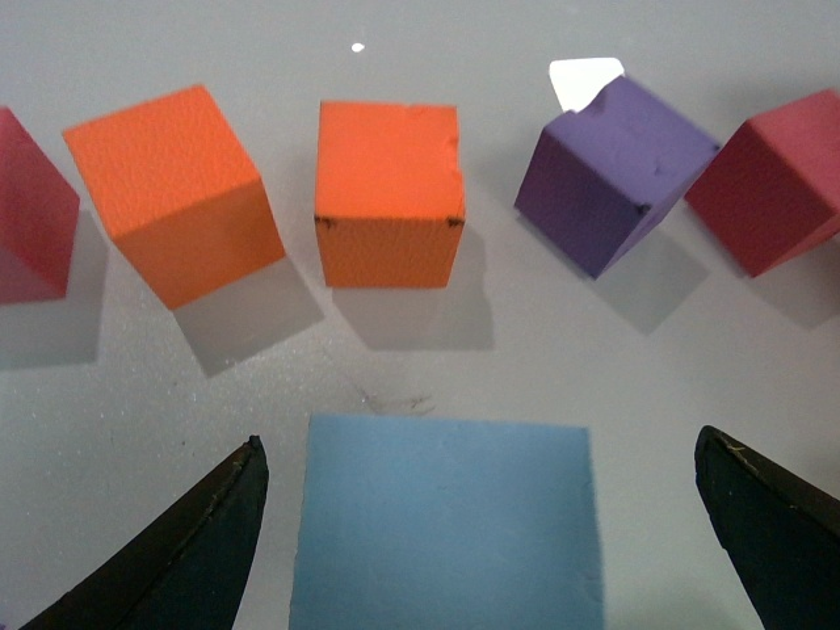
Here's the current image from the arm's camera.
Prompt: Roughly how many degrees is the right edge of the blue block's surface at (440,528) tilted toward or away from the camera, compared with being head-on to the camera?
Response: away from the camera by 6 degrees

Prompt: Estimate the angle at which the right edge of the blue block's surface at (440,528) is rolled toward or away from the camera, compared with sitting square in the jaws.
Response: away from the camera by 3 degrees

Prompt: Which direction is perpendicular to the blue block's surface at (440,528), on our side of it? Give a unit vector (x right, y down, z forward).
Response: x=0.07, y=-0.44, z=-0.90

